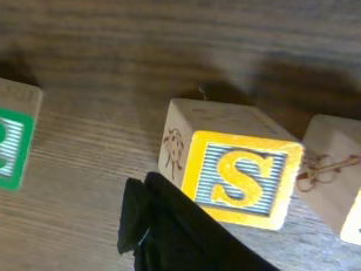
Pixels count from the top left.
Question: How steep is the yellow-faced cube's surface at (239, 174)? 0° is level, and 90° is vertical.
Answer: 0°

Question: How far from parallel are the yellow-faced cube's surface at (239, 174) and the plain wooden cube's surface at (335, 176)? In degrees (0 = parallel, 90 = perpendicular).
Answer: 89°

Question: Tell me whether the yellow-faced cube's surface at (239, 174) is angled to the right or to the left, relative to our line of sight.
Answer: right

